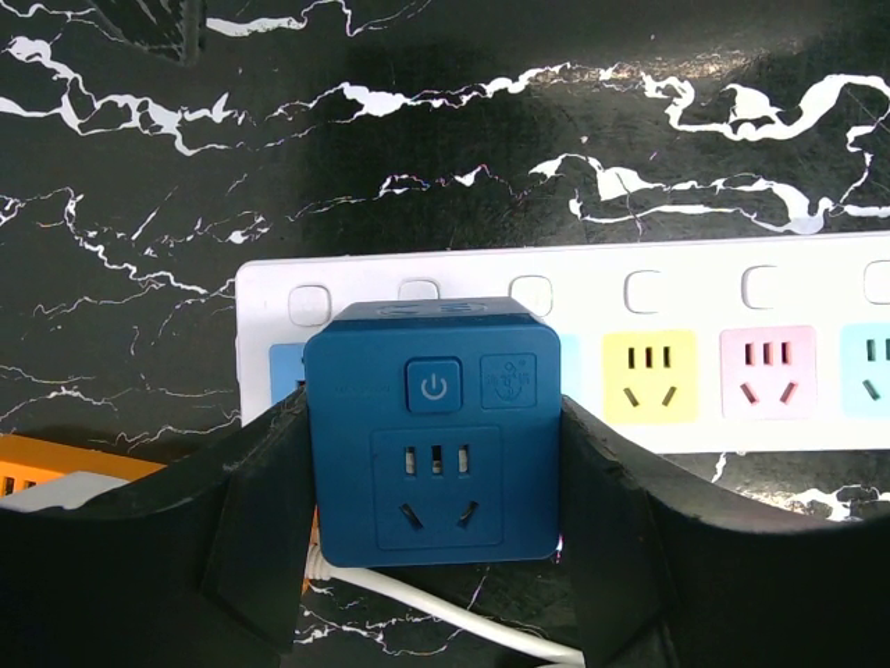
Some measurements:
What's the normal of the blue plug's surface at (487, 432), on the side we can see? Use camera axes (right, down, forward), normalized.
x=0.02, y=0.13, z=-0.99
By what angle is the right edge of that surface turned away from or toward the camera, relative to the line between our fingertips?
away from the camera by 1°
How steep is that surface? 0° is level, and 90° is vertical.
9°
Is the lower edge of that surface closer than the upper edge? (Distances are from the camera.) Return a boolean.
false
